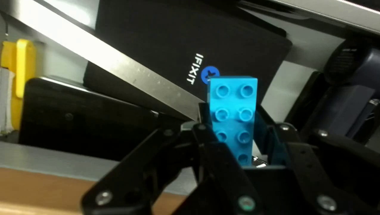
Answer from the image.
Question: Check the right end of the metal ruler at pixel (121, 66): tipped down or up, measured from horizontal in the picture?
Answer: Down

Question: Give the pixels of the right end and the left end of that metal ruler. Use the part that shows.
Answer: (200, 112) and (13, 4)

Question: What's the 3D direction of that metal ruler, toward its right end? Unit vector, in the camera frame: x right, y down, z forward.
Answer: (0.85, 0.49, 0.17)

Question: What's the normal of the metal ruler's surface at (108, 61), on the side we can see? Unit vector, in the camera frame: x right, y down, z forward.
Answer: (0.03, 0.28, -0.96)

